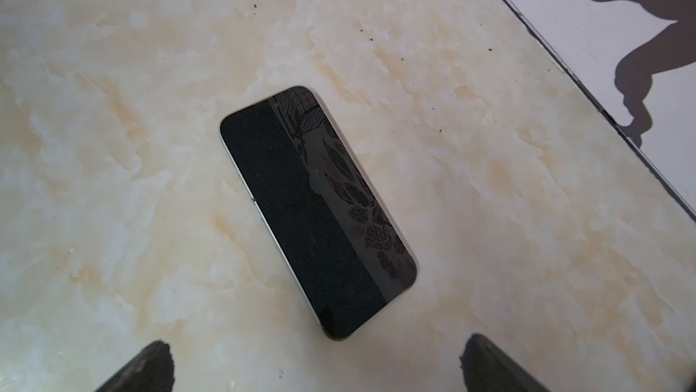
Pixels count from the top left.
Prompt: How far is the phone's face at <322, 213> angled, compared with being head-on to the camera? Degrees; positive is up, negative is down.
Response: 13

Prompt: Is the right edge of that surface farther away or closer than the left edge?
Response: farther away

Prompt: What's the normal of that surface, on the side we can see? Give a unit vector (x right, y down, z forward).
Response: [0.29, -0.27, -0.92]

